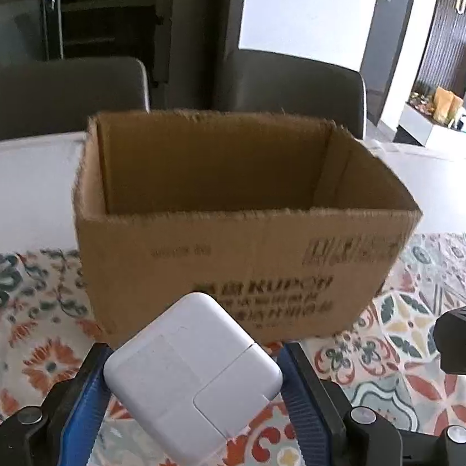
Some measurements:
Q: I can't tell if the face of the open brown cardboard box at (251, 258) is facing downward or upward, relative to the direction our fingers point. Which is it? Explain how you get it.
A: Normal (right, down, forward): (0.23, 0.67, -0.71)
Fingers: (-0.12, -0.18, 0.98)
Result: Down
